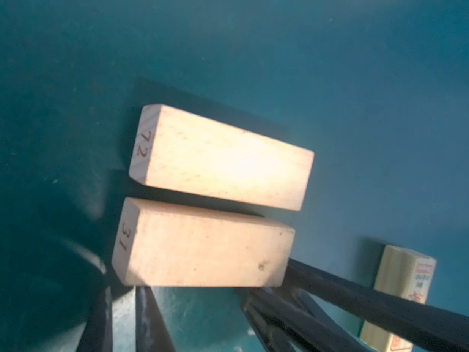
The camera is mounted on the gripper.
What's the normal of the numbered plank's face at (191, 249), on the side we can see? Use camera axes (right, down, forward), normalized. (0.65, 0.21, -0.73)
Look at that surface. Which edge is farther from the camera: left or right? the right edge
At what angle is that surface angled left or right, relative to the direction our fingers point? 18° right
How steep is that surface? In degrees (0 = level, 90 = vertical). 3°
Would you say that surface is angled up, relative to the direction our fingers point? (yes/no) yes
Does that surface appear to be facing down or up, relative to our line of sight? down
